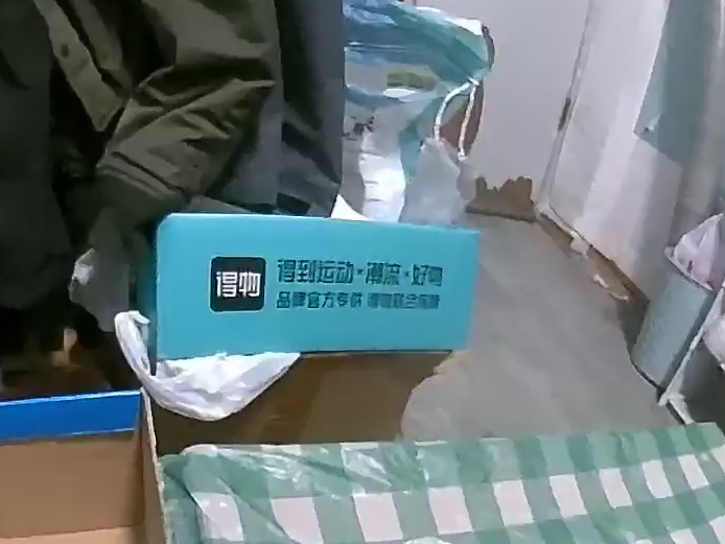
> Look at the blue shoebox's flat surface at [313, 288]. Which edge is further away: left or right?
right
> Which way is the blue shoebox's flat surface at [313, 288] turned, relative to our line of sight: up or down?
down
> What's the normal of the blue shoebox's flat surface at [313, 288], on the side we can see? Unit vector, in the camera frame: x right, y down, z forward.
x=0.46, y=0.20, z=-0.86
